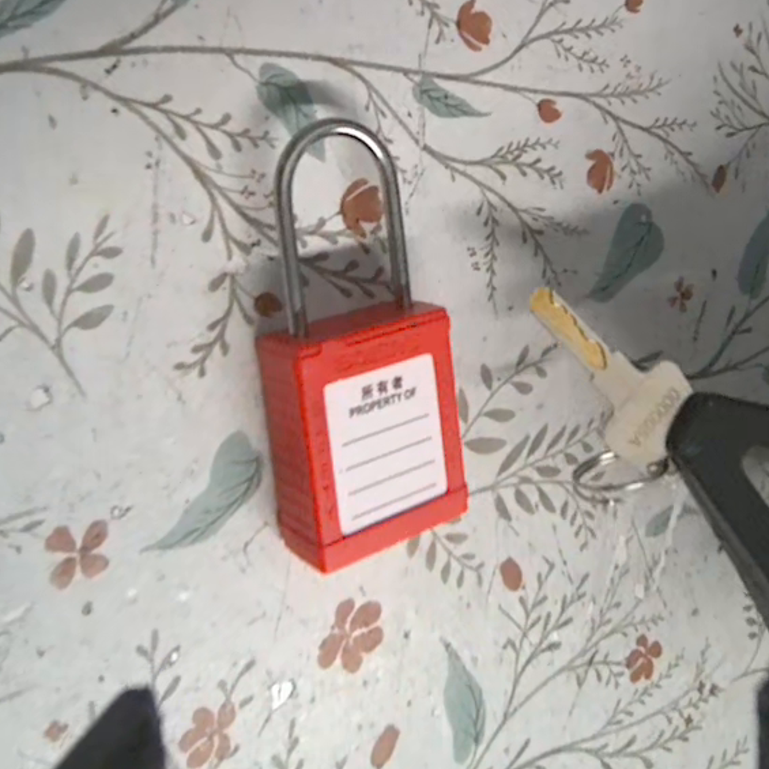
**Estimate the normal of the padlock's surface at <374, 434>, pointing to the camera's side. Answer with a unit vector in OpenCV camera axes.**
[0.52, 0.17, -0.83]

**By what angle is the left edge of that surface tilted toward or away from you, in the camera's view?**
toward me by 32°

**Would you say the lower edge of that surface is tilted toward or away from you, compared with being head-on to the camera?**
away from me

